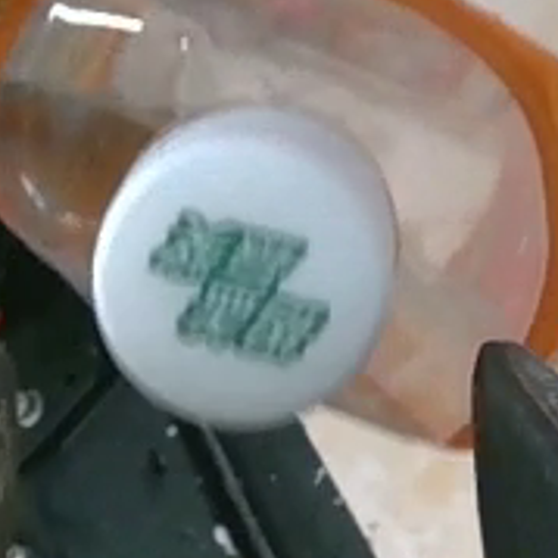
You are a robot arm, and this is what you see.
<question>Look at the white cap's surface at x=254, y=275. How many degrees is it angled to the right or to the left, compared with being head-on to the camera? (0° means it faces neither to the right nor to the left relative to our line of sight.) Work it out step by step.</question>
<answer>Normal (right, down, forward): [0.02, 0.17, -0.99]
Result: 0°</answer>
